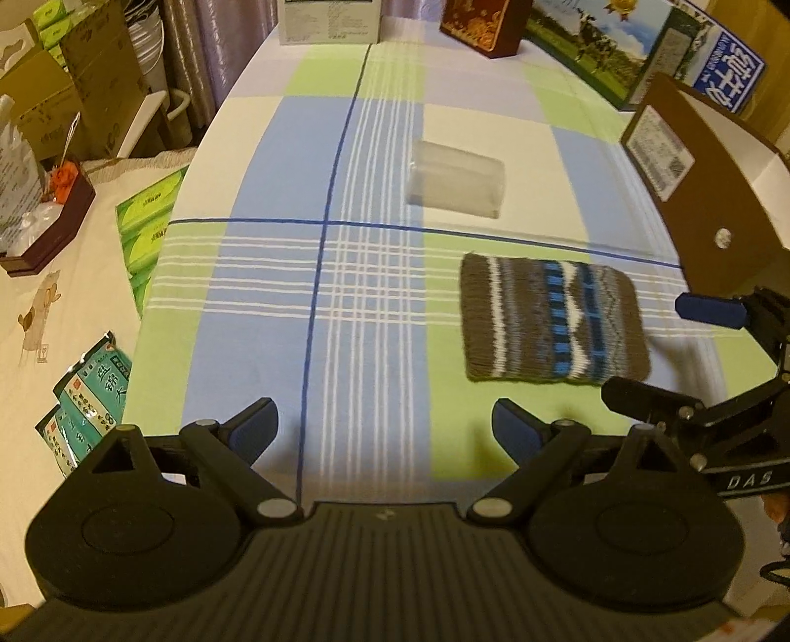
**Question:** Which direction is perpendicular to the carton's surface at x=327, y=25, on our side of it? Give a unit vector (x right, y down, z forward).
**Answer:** (0.07, 0.92, -0.38)

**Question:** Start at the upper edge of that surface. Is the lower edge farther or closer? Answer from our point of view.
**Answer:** farther

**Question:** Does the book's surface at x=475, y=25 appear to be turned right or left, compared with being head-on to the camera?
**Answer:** left

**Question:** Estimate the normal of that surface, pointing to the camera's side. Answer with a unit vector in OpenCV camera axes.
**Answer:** (-0.78, 0.54, -0.32)

